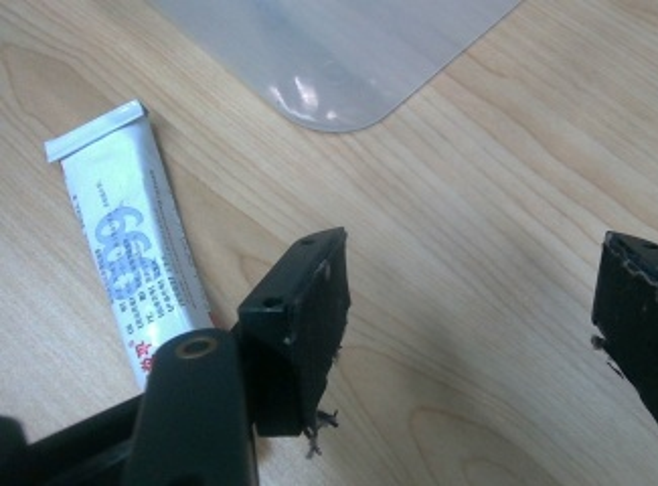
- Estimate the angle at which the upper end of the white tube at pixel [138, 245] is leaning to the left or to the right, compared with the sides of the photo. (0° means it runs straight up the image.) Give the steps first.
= Ends: upper [93, 104]; lower [180, 374]
Result: 18 deg to the left
